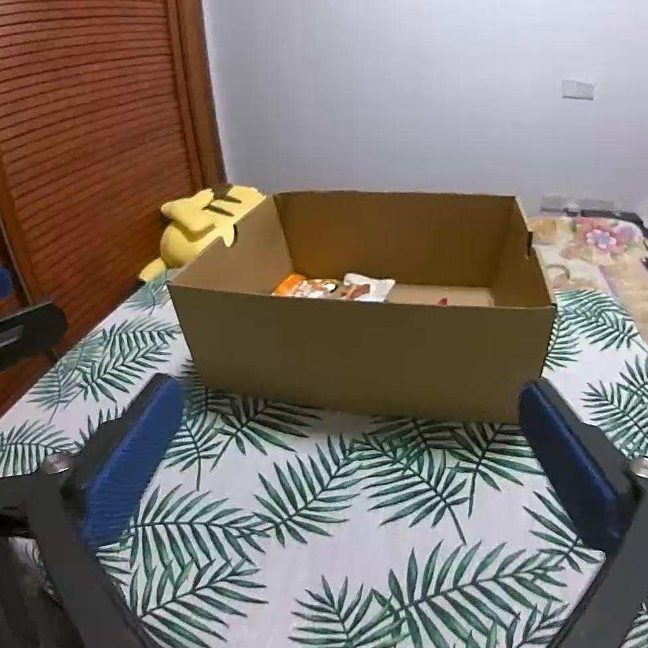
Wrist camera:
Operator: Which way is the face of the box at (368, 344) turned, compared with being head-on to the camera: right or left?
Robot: Left
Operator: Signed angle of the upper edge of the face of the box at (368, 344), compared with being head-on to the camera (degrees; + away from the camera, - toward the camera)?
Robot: -42
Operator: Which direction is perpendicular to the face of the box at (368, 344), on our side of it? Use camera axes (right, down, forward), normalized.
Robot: [-0.28, 0.62, -0.73]
